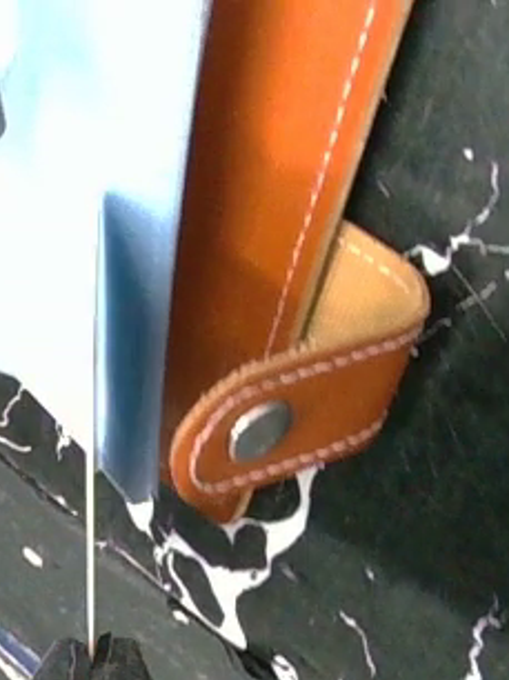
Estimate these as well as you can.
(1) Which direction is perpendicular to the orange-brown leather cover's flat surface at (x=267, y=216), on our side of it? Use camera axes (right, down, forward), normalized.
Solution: (-0.42, 0.44, -0.80)
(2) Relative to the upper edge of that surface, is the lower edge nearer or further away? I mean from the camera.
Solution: Further away
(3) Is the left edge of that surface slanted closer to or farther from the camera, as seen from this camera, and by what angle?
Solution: 25° farther from the camera
